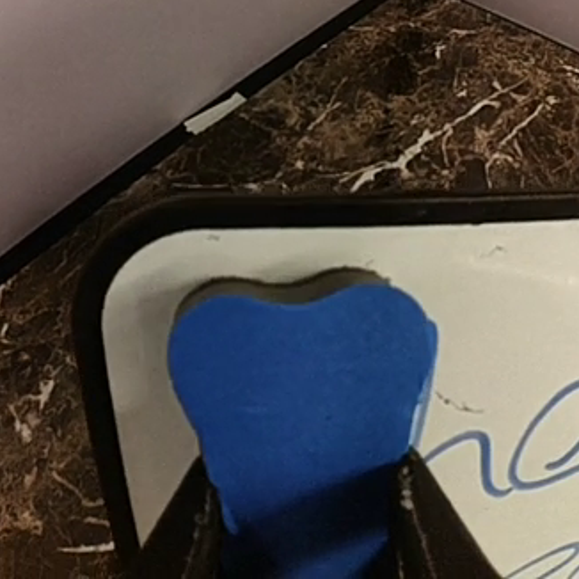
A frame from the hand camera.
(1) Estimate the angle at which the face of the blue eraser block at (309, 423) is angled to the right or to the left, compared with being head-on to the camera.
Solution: 8° right
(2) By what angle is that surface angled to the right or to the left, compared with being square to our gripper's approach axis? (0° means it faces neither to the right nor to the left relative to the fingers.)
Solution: 8° right
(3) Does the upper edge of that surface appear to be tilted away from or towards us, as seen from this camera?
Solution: towards
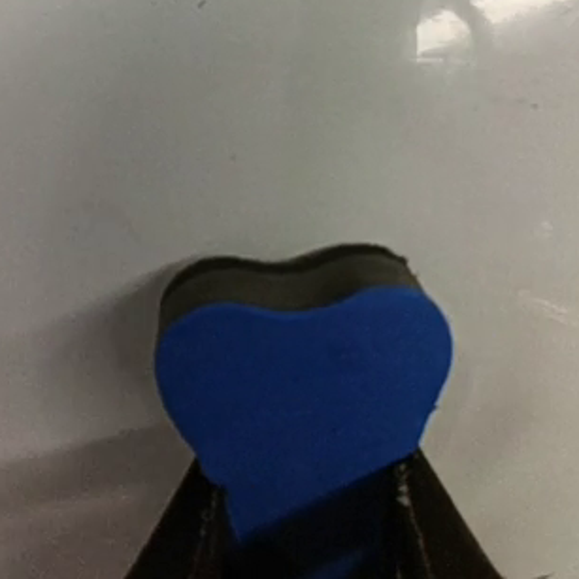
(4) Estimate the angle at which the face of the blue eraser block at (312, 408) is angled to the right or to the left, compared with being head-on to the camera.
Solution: 7° right
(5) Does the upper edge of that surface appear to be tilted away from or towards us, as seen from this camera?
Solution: towards
